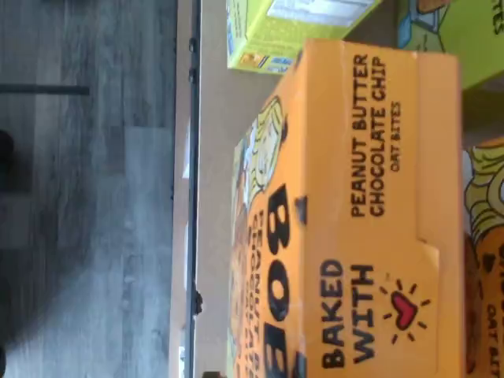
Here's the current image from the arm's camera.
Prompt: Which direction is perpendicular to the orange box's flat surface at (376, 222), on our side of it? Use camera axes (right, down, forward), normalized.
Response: (0.20, -0.11, -0.97)

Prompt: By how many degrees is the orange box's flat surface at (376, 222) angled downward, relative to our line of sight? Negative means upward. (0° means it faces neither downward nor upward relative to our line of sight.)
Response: -3

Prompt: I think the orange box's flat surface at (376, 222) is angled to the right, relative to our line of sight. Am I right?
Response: yes

